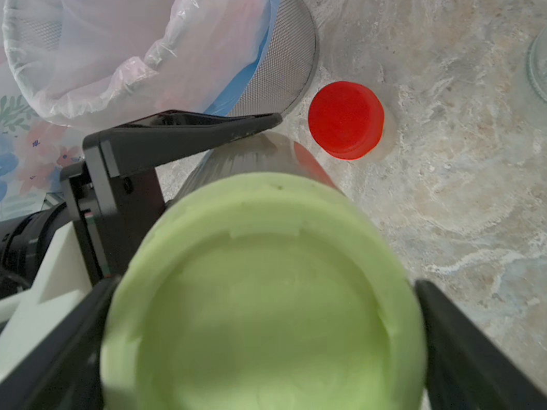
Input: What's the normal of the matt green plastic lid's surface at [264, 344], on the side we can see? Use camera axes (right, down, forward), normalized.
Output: x=0.01, y=0.36, z=-0.93
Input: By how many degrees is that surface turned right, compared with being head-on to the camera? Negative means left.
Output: 0
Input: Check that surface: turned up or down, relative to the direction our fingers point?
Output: up
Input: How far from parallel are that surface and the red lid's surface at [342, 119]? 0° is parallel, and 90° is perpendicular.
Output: 29°
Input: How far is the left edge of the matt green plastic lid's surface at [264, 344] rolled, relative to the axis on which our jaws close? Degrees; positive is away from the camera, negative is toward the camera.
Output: -1
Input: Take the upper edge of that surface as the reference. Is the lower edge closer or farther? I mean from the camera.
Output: farther
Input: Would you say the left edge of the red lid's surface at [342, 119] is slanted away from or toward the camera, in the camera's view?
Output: away
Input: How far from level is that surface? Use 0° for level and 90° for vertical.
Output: 4°
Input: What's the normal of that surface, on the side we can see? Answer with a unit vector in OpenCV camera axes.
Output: x=-0.43, y=0.12, z=-0.90
